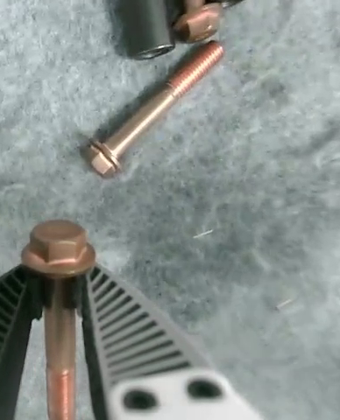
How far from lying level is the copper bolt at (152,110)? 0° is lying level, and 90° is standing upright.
6°
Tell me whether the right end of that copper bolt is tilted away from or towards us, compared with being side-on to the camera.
Away
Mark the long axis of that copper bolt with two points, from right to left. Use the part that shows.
(221,44) and (93,168)
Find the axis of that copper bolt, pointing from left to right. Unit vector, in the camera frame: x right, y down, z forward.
x=0.70, y=-0.69, z=0.16
